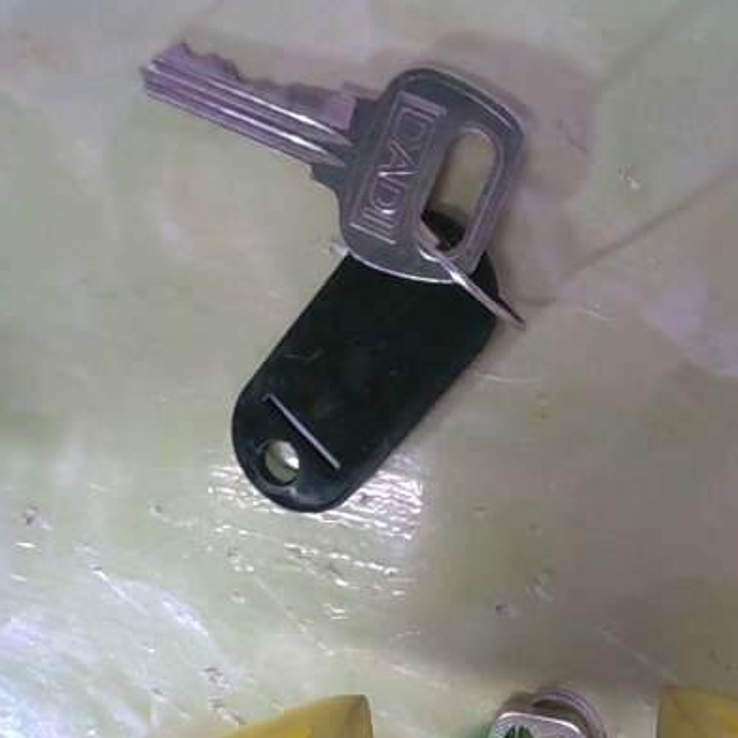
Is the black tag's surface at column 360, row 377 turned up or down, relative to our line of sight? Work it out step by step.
Normal (right, down, forward): [-0.43, 0.16, -0.89]
Result: down
